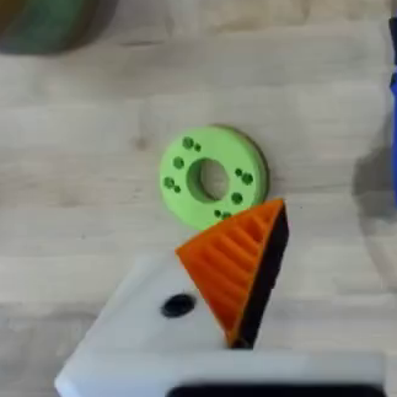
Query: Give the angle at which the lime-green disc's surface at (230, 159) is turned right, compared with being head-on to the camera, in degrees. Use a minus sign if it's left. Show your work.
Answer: Normal (right, down, forward): (-0.47, 0.16, -0.87)
Result: -25
